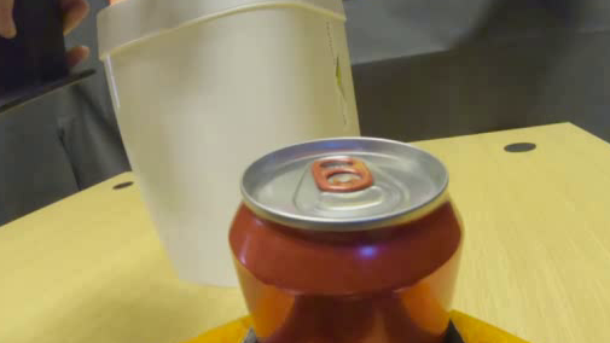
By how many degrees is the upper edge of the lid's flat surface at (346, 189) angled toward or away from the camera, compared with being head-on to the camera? 57° away
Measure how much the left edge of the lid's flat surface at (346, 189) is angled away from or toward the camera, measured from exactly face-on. 4° away
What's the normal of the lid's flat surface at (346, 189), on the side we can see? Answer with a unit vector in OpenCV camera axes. x=-0.09, y=-0.87, z=-0.49
